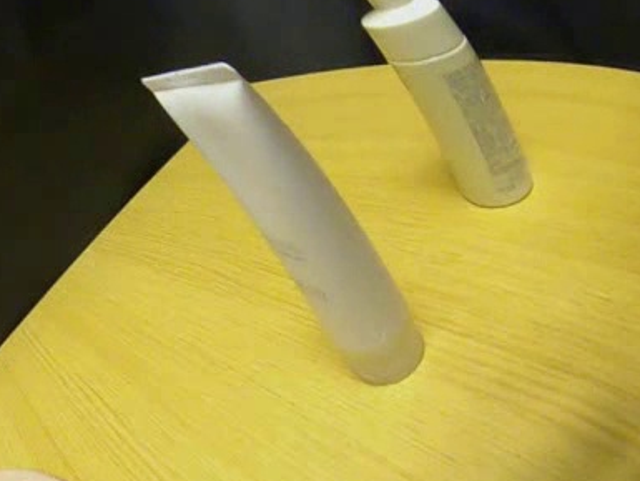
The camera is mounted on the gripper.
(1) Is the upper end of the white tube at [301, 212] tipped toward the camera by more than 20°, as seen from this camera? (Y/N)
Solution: Y
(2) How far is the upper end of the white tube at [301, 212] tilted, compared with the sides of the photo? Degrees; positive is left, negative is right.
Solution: 35
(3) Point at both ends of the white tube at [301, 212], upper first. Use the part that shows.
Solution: [177, 59] and [400, 379]
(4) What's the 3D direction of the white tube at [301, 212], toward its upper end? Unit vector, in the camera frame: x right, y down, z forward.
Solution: [-0.42, -0.73, -0.55]
